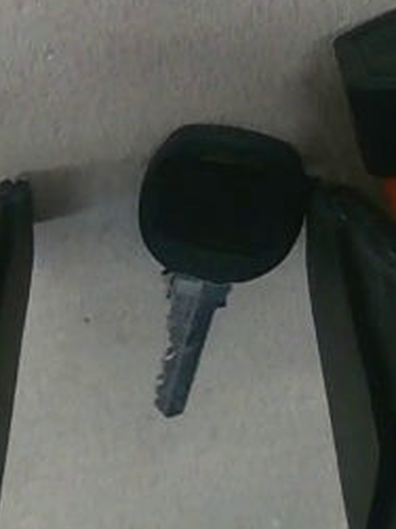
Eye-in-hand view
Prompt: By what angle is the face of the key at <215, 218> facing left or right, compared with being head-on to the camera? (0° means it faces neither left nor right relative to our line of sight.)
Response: left by 1°

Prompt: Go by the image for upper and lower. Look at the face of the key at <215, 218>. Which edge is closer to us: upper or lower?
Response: the upper edge

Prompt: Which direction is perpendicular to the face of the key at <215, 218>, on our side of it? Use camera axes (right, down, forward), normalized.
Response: (-0.04, 0.50, -0.86)

